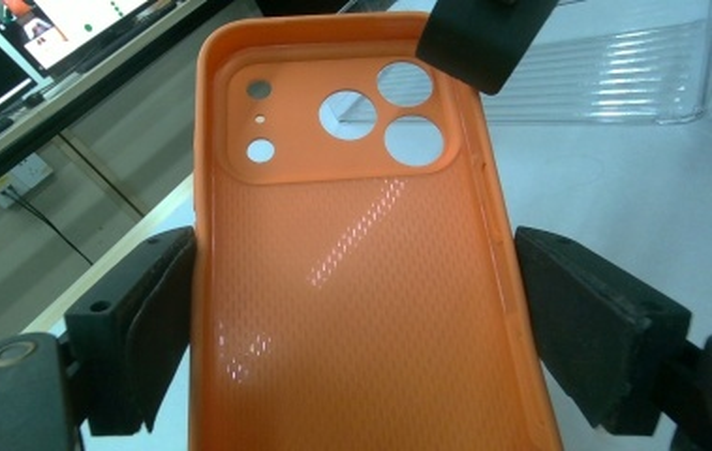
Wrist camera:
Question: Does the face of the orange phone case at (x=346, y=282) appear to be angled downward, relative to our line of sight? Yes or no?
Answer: No.

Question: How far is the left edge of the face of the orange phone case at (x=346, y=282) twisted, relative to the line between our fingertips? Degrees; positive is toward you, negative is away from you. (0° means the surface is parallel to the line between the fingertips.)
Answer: 0

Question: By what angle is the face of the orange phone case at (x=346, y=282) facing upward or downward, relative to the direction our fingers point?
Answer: Up by 38°.

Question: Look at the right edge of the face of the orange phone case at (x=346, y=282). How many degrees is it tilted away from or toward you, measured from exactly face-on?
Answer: Away by 5°.

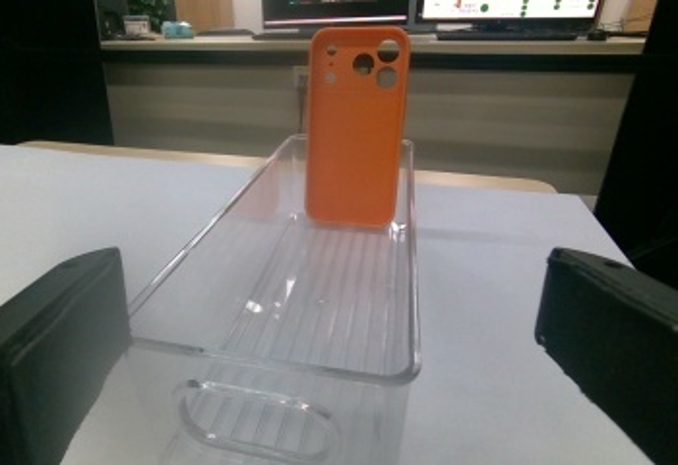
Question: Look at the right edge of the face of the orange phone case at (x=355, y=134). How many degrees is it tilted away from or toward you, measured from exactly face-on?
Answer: Toward by 4°.

